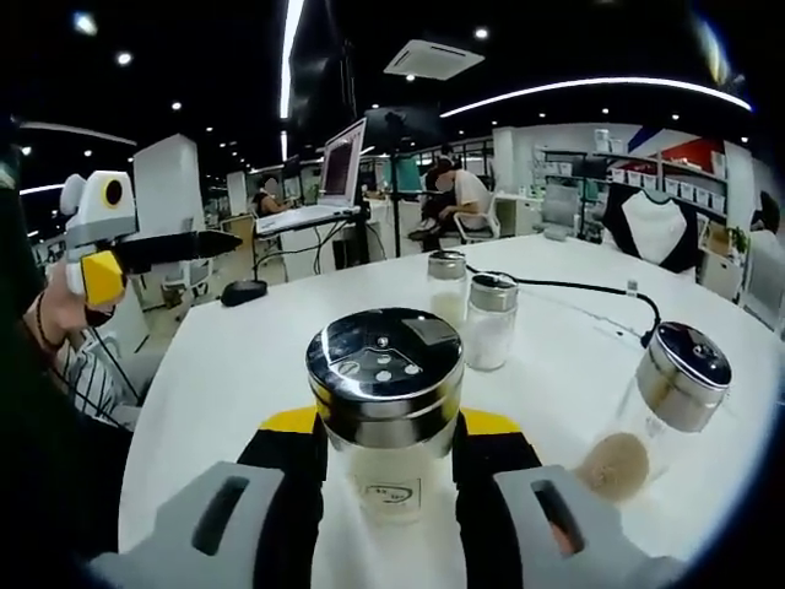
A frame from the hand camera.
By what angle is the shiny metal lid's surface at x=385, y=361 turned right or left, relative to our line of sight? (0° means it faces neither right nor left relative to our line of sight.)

5° left.

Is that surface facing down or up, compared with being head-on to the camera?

Up.

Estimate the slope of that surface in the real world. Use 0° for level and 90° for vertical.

5°.

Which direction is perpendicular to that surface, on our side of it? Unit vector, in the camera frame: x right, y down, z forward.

[-0.04, -0.88, -0.47]

